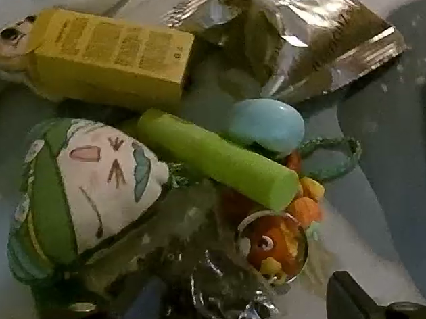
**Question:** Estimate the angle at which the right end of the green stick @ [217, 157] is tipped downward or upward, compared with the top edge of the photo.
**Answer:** Down by 27 degrees

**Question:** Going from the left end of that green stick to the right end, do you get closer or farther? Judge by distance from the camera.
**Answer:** Closer

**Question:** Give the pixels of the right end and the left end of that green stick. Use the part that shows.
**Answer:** [294, 197] and [139, 117]

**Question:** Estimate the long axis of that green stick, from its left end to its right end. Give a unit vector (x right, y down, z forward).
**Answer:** [0.73, 0.38, -0.57]

